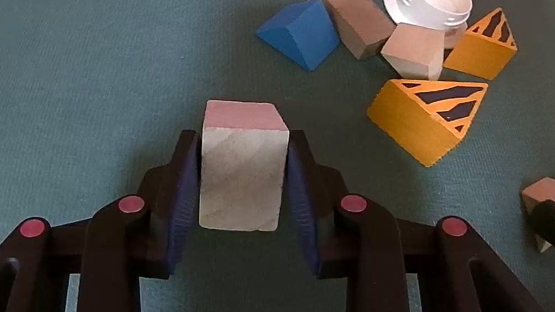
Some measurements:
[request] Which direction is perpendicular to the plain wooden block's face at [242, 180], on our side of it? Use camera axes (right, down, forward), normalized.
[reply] [0.11, 0.48, -0.87]
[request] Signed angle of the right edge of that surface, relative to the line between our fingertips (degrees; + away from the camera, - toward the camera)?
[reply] 1
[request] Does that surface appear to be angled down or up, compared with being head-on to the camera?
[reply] Down
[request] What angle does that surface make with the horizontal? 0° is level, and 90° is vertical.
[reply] 51°
